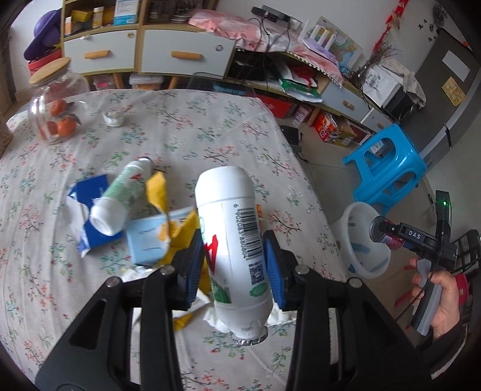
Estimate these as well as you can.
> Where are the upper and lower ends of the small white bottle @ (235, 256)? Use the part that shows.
(220, 166) and (251, 344)
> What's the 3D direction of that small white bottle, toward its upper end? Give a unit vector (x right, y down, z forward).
[-0.17, -0.96, 0.20]
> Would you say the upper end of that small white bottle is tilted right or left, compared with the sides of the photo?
Left
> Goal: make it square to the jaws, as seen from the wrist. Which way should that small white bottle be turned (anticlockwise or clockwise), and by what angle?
Turn it 11° clockwise
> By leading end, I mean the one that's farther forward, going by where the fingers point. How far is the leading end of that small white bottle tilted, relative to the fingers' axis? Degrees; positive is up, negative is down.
60
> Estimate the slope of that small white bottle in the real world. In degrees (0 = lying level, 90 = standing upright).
14°
